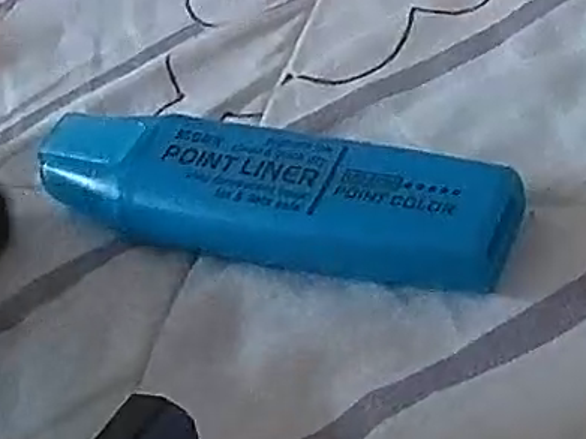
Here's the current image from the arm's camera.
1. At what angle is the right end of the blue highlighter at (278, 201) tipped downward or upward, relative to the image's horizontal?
downward by 11 deg
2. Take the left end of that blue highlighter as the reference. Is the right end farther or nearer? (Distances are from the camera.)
nearer
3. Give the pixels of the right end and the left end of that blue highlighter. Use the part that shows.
(520, 243) and (39, 154)
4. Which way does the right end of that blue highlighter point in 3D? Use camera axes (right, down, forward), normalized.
[0.82, 0.15, -0.55]
